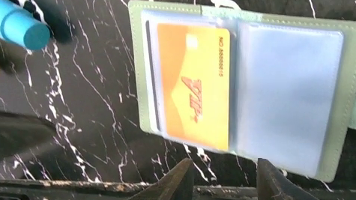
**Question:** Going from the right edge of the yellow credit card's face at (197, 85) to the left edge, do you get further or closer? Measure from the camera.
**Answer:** Further.

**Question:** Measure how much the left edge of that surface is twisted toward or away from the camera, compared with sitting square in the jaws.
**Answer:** Away by 25°.

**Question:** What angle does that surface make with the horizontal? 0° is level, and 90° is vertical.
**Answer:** 2°.

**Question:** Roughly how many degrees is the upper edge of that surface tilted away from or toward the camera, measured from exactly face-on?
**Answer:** Toward by 21°.

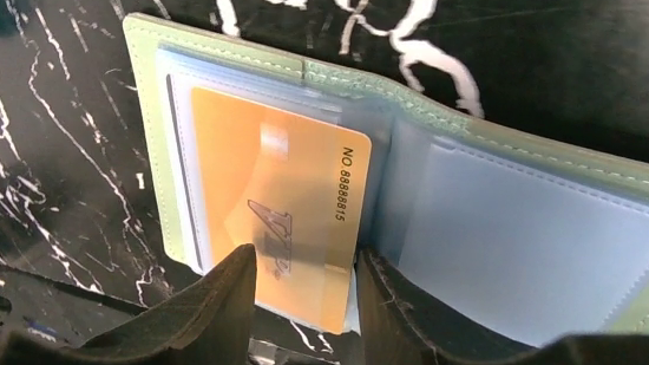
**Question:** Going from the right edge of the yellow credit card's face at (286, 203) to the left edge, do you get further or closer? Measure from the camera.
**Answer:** Further.

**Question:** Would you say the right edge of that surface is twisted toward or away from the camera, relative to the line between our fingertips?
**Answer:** Toward.

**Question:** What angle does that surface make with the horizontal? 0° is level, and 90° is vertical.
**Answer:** 4°.

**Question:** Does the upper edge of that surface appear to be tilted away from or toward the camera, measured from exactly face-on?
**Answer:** Toward.

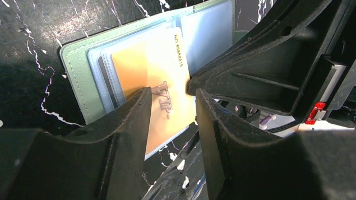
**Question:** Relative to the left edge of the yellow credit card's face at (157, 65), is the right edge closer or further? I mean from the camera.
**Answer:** Further.

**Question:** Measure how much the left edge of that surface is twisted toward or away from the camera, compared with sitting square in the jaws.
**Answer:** Toward by 41°.

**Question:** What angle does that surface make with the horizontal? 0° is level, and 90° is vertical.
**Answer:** 10°.

